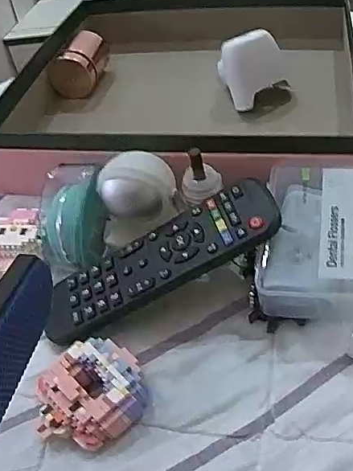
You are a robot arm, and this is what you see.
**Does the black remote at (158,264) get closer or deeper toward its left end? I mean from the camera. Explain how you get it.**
Ends: left (41,325); right (273,198)
Axis, right to left (right, down, forward): (-0.85, 0.49, 0.18)
Result: Deeper

